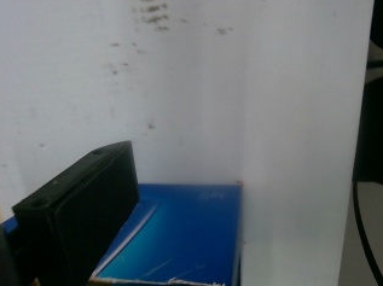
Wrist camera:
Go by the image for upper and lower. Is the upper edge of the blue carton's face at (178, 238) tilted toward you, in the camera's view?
No.
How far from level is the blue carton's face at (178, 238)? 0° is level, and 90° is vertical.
89°.
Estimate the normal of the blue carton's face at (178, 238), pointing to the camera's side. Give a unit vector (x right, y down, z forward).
(-0.04, -0.95, -0.30)
